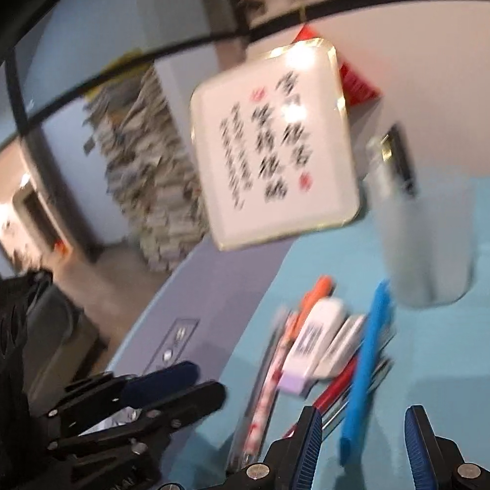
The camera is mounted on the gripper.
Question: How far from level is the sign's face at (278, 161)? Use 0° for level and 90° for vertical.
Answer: 65 degrees

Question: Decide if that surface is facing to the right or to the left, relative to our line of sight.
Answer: to the left

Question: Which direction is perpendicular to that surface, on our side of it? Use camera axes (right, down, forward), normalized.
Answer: (-0.43, 0.17, -0.89)

